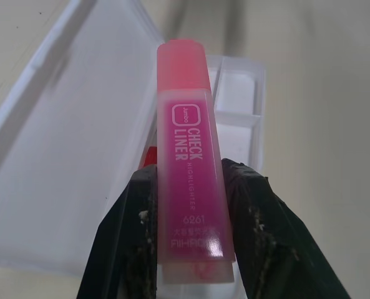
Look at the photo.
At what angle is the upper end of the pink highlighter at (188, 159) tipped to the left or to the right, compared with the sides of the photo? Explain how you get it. Ends: upper (184, 38); lower (192, 284)
Result: left by 2 degrees
